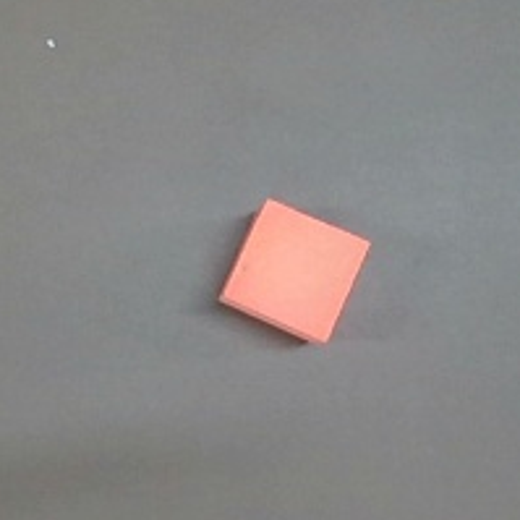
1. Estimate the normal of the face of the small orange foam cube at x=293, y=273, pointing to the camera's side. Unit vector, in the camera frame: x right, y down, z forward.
[0.03, -0.04, -1.00]
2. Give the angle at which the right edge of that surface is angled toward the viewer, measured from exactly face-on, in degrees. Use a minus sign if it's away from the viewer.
-3
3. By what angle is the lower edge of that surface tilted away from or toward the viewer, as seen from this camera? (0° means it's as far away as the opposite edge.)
1° toward the viewer.
